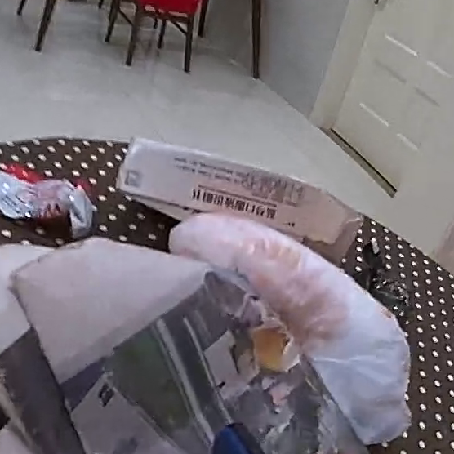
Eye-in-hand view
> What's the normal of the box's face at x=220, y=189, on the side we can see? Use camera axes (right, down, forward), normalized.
x=-0.13, y=-0.05, z=-0.99
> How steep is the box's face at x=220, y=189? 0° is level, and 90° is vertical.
59 deg
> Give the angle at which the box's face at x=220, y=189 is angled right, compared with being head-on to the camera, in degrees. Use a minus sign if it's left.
-9
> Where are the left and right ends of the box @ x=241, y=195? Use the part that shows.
x=120, y=168 and x=360, y=228
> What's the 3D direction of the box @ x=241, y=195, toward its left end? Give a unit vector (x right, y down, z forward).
x=-0.96, y=-0.24, z=0.14
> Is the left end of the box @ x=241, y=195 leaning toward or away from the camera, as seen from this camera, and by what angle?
7 deg away from the camera
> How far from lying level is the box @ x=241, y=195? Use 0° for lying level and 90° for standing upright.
12 deg
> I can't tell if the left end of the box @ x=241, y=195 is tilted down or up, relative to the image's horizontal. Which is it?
Up
